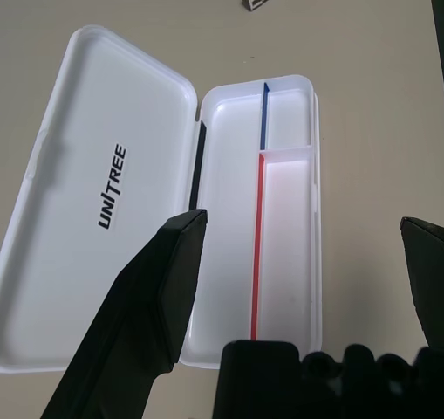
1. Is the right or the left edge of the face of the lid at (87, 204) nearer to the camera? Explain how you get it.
Normal (right, down, forward): x=0.67, y=-0.21, z=-0.71
Result: the left edge
